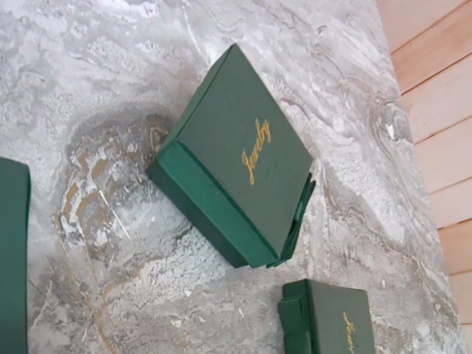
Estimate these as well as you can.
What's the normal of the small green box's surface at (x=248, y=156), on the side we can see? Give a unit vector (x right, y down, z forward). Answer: (0.72, -0.39, -0.58)
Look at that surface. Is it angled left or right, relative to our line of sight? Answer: right
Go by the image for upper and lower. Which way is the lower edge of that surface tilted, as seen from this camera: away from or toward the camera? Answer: toward the camera
